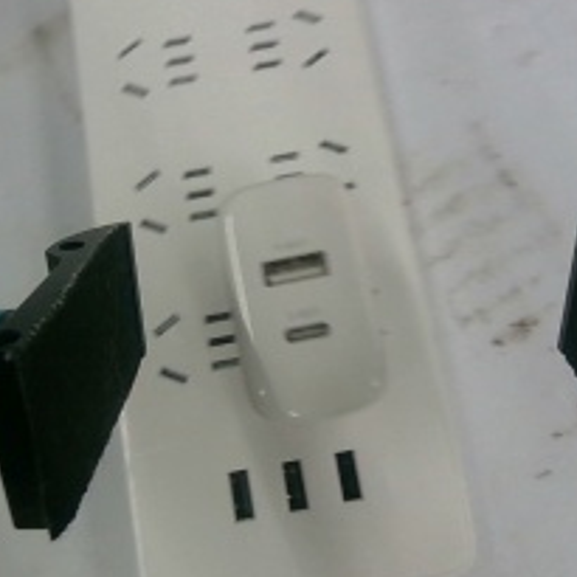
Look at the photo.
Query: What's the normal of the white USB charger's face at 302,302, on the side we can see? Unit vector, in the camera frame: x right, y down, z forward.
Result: [-0.05, -0.19, -0.98]
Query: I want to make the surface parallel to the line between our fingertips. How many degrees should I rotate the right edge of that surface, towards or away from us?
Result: Turn it away from us by 2°
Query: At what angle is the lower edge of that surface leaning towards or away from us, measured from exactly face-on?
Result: Towards us by 10°
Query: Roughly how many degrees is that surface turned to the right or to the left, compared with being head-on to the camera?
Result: To the left by 2°
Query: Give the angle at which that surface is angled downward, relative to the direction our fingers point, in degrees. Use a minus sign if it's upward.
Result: -28
